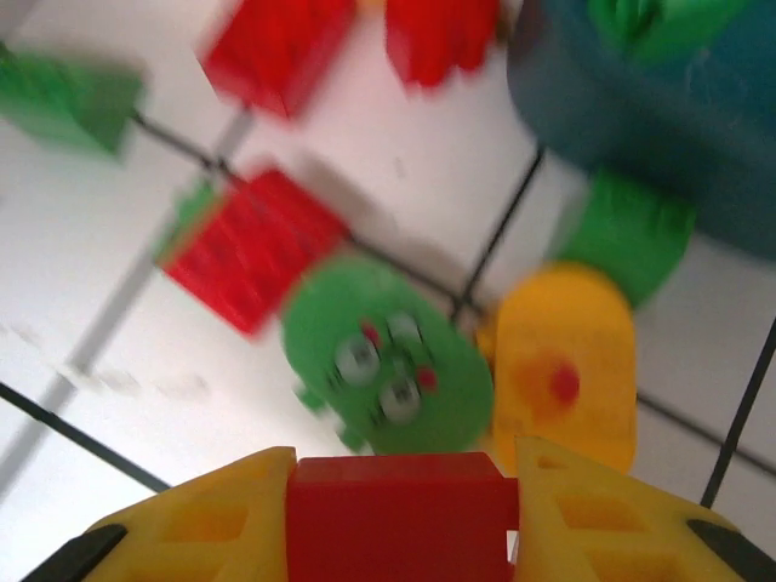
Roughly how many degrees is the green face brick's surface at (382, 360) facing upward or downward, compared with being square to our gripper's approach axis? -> 36° upward
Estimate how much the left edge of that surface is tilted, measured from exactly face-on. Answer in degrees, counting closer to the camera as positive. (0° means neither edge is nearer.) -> 0
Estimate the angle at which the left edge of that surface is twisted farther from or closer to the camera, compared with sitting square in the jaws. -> 1° closer to the camera
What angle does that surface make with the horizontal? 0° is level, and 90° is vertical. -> 1°
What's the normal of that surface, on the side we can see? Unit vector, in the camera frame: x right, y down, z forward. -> [0.01, -0.18, -0.98]
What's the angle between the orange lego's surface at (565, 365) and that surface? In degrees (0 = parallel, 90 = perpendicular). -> 1°
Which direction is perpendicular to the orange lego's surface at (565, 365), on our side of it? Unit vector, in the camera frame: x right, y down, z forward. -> [0.00, -0.19, -0.98]
